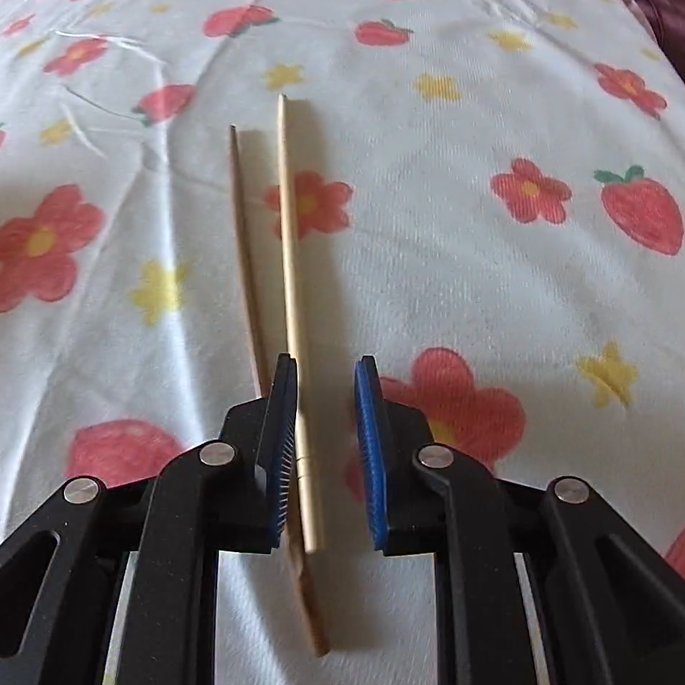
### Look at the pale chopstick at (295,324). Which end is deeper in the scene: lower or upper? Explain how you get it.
Ends: upper (281,94); lower (315,552)
Axis, lower to upper (right, down, forward): [-0.11, -0.93, 0.35]
Result: The upper end

